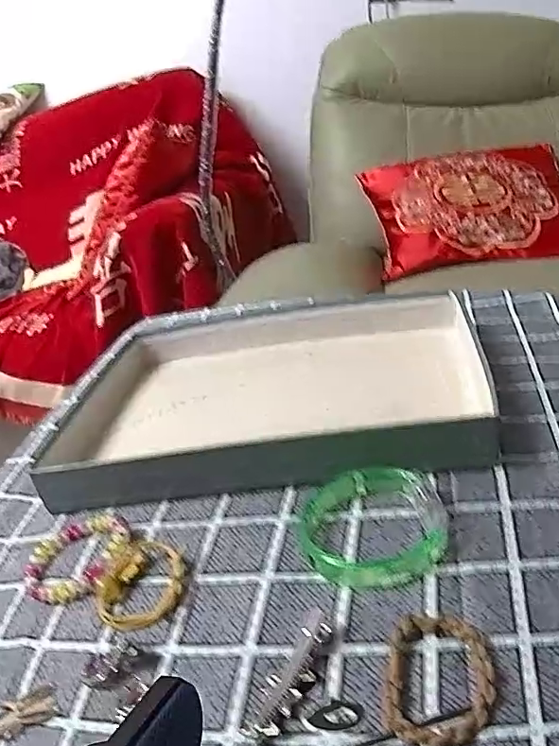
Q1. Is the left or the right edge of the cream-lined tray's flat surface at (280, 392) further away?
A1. Left.

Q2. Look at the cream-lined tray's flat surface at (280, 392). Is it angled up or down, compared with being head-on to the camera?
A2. Up.

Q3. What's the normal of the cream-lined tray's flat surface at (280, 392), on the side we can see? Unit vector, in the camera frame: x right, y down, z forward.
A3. x=-0.19, y=-0.89, z=-0.42

